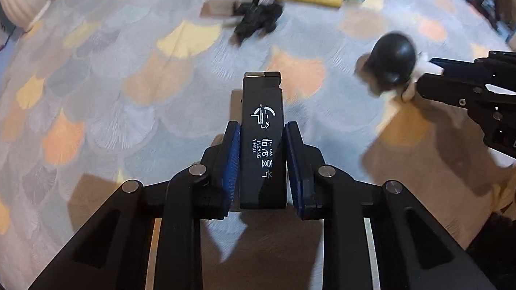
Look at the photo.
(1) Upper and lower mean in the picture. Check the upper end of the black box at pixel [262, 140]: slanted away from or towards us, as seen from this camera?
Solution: away
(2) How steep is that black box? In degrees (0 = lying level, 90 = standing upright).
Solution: 3°
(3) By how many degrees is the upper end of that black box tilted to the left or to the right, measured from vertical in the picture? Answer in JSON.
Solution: {"direction": "right", "degrees": 2}
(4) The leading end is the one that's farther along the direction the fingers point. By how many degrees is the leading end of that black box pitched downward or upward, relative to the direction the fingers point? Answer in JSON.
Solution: {"direction": "up", "degrees": 40}
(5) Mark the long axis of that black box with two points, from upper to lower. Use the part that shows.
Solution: [264, 72] and [259, 209]
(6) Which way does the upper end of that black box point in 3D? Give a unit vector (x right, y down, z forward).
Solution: x=0.05, y=-0.96, z=0.26
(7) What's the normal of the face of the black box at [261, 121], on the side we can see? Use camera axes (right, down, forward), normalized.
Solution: x=-0.03, y=-0.29, z=-0.96
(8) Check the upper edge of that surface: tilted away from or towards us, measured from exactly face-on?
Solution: away
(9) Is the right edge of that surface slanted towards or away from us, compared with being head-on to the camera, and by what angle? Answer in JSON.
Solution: {"direction": "towards", "degrees": 1}
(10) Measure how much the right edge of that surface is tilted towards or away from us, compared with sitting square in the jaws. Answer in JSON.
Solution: {"direction": "towards", "degrees": 2}
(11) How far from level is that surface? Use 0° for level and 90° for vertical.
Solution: 2°
